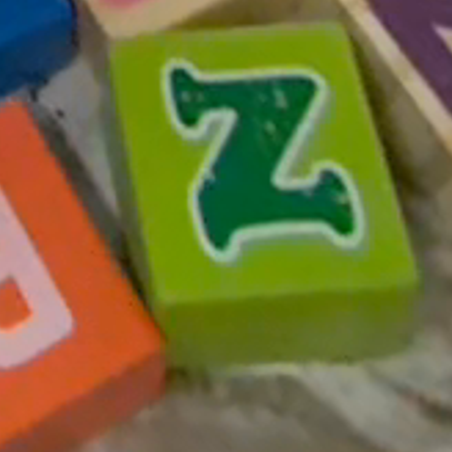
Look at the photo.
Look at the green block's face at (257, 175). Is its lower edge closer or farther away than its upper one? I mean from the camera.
closer
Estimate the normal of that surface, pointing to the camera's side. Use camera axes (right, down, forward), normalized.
[0.10, -0.40, -0.91]
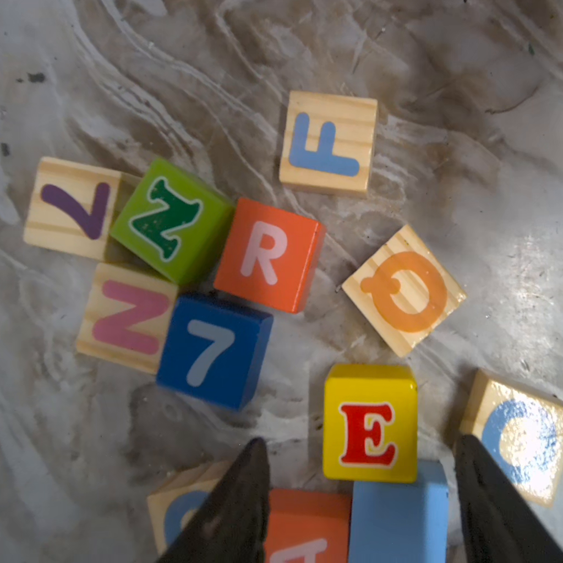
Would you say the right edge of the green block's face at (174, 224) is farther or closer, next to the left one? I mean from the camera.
closer
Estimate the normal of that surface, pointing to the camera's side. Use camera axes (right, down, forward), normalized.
[-0.25, 0.04, -0.97]
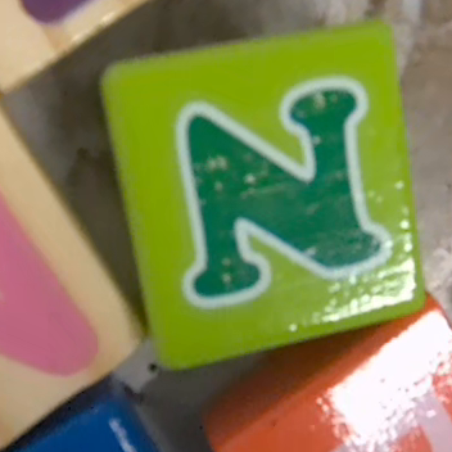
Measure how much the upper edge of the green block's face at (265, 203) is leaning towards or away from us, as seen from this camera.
8 degrees towards
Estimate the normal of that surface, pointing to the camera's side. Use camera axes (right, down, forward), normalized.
[0.17, 0.16, -0.97]
